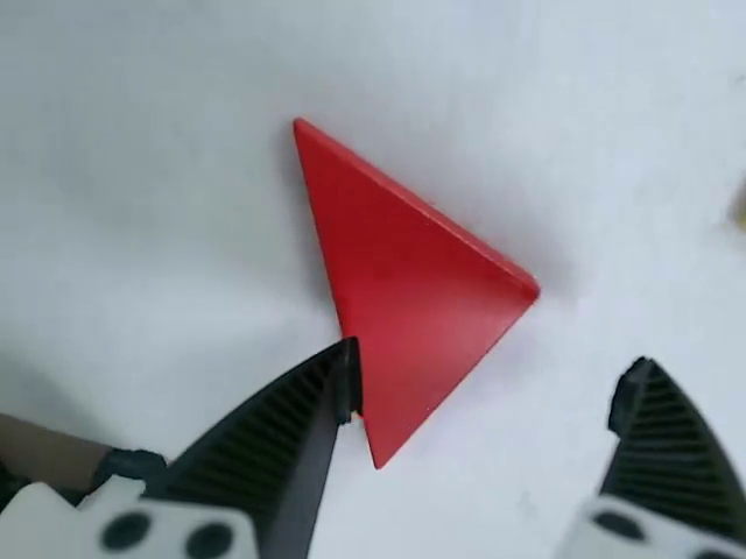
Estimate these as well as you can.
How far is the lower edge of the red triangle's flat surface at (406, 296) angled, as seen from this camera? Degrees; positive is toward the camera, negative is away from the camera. -26
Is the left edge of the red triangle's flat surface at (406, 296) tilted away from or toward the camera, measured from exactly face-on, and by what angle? 1° away
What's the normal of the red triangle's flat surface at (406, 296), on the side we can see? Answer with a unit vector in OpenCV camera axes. x=-0.07, y=0.40, z=-0.91
